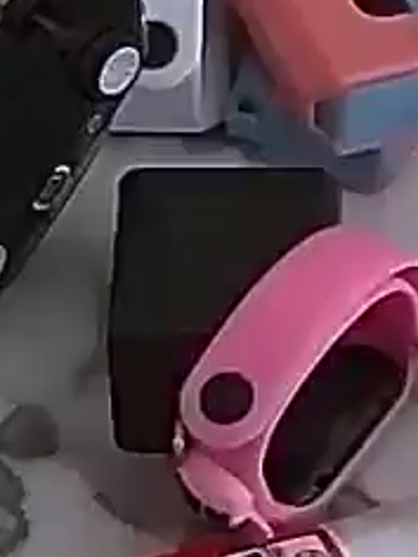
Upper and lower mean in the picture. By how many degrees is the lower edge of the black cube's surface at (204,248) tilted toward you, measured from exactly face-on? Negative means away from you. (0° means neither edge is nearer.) 53
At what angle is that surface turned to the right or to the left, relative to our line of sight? left by 3°
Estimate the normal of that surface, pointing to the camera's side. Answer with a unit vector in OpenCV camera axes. [-0.03, -0.78, -0.62]
